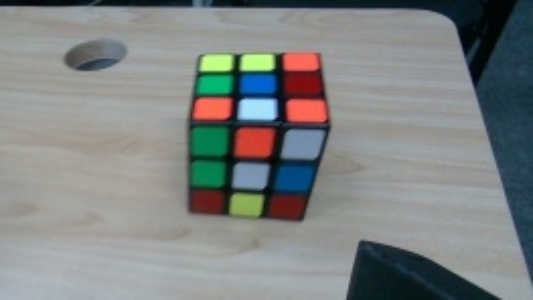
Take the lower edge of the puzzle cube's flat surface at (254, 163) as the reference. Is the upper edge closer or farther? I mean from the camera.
Closer.
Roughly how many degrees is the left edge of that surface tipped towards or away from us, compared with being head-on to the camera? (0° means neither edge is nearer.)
0°.
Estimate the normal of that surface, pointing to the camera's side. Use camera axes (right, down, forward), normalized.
x=0.02, y=0.62, z=-0.78
